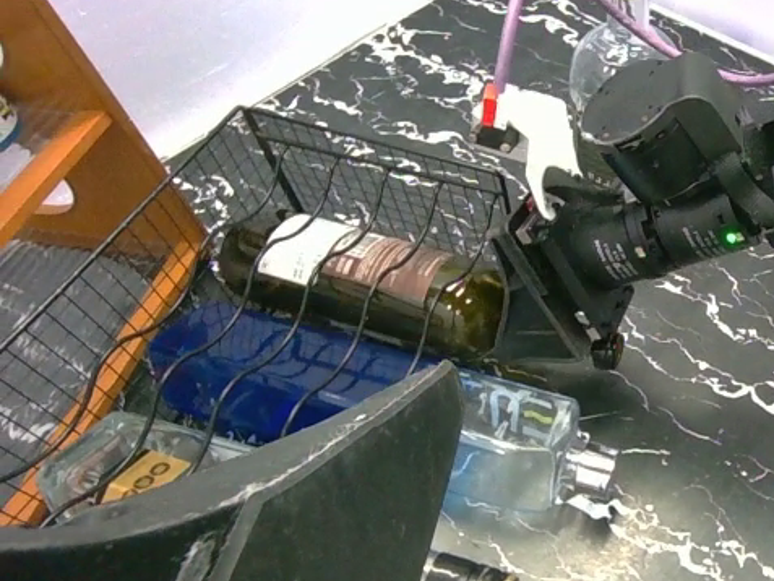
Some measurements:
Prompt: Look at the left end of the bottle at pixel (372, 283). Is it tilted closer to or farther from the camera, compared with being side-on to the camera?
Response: Farther.

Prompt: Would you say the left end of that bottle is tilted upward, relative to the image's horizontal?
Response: Yes.

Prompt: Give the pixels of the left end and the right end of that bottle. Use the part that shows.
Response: (223, 238) and (501, 322)

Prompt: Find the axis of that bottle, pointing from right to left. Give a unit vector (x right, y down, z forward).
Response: x=-0.86, y=-0.28, z=0.43

